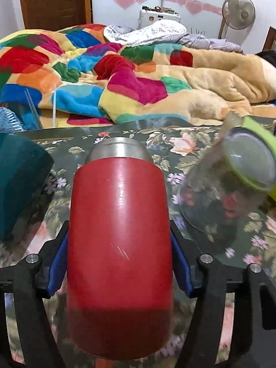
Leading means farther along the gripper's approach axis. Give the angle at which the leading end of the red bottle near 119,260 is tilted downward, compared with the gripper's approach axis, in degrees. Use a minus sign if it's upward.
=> -47
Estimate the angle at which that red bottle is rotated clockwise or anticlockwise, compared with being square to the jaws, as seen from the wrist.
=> Clockwise by 2°
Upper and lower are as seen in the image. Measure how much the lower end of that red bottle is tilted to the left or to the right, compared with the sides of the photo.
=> Left by 2°
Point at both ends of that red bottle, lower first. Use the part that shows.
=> 116,359 and 121,157
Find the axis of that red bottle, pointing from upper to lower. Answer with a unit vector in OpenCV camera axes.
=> (0.02, 0.90, -0.45)
